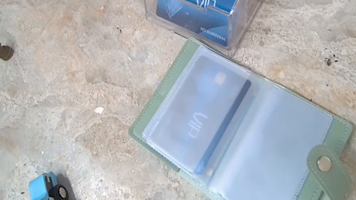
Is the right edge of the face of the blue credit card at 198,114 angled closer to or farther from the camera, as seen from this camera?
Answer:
Closer to the camera
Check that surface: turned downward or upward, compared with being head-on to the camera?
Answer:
Upward
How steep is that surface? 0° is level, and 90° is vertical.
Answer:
1 degree
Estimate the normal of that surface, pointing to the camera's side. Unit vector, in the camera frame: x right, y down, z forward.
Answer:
(-0.30, -0.33, -0.90)
